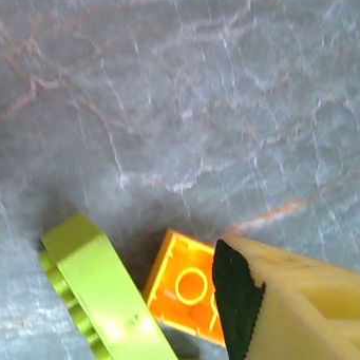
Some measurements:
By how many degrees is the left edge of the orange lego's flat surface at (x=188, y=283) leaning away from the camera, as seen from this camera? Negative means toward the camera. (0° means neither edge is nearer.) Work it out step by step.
Normal (right, down, forward): (0.46, 0.15, -0.87)
Result: -30

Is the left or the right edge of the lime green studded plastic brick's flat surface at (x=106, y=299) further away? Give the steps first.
Normal (right, down, forward): (0.46, 0.15, -0.88)
Result: The right edge

